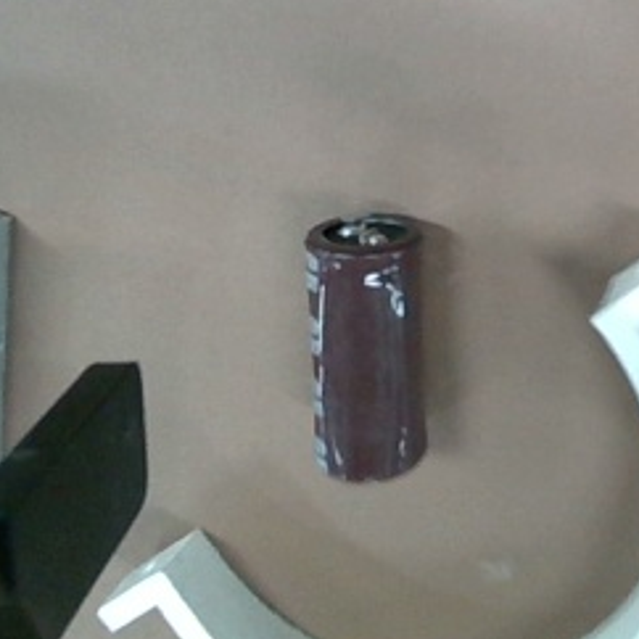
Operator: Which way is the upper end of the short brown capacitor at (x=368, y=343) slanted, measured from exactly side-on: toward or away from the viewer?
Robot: Toward.
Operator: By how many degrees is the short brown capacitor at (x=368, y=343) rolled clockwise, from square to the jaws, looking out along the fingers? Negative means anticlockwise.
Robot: 0
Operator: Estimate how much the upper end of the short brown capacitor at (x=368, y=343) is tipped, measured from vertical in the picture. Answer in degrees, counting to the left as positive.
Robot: 2
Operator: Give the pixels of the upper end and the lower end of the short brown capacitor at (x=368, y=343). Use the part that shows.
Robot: (x=363, y=215) and (x=373, y=480)
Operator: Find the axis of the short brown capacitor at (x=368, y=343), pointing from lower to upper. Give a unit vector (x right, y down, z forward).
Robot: [-0.06, -0.94, -0.35]
